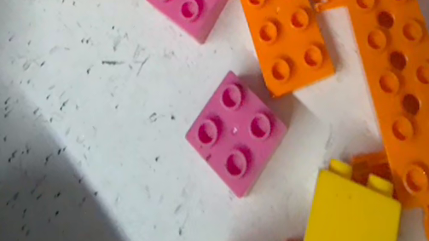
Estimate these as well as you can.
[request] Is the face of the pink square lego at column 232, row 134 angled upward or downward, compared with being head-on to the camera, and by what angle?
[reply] up by 3 deg
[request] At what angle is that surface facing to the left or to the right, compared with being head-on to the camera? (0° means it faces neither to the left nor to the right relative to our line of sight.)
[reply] left by 8 deg
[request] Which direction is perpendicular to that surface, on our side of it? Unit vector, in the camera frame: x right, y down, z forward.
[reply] (-0.16, -0.06, -0.99)
